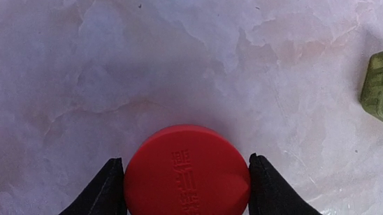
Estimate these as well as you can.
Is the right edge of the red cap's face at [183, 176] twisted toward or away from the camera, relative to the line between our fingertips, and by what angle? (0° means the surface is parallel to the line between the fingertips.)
2 deg away
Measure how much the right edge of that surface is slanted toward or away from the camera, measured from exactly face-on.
2 deg away
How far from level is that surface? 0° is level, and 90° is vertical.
7 deg
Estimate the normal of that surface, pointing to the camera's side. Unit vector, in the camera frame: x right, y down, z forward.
x=0.06, y=-0.08, z=-0.99
